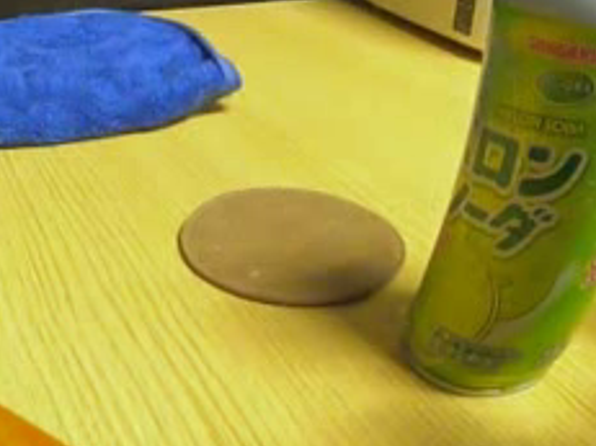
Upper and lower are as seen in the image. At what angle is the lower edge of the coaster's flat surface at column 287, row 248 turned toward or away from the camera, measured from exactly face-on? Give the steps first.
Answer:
Normal (right, down, forward): (0.17, -0.85, -0.49)
Result: Toward by 58 deg
